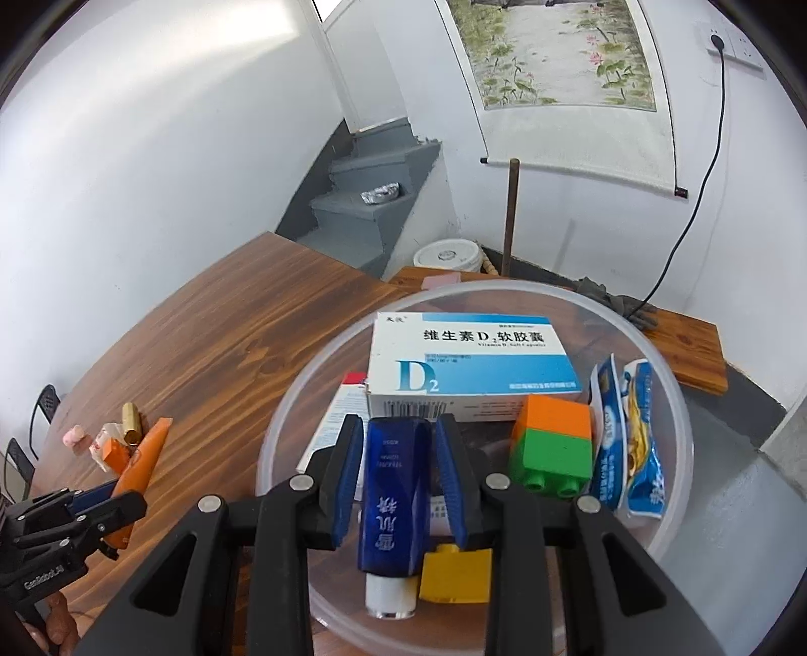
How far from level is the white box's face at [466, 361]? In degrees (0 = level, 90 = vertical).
15°
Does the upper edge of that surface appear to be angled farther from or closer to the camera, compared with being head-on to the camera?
farther
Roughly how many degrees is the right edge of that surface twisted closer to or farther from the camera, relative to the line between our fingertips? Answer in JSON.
{"direction": "closer", "degrees": 2}
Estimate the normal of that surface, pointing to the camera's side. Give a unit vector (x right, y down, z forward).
(-0.01, -0.79, -0.61)
